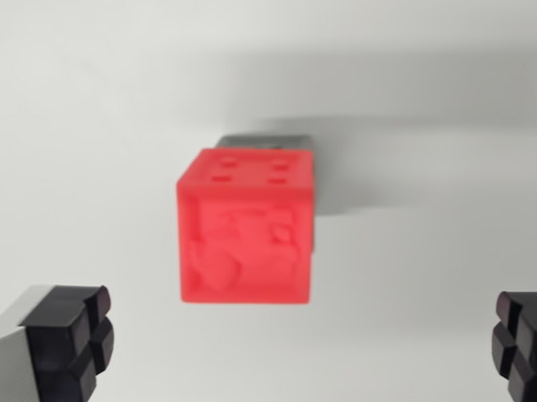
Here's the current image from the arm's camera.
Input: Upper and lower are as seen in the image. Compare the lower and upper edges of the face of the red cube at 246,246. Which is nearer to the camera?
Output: upper
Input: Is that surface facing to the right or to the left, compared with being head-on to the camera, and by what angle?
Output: left by 7°
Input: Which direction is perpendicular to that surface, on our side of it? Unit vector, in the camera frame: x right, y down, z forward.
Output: (-0.07, 0.27, -0.96)
